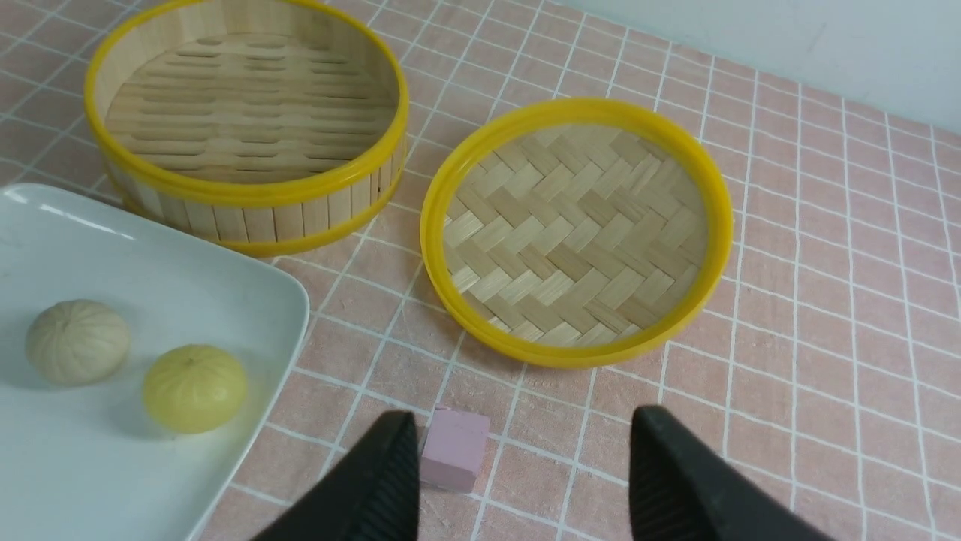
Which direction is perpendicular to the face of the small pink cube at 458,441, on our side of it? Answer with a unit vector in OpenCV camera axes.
x=0.16, y=-0.62, z=-0.77

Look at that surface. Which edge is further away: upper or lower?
The upper edge

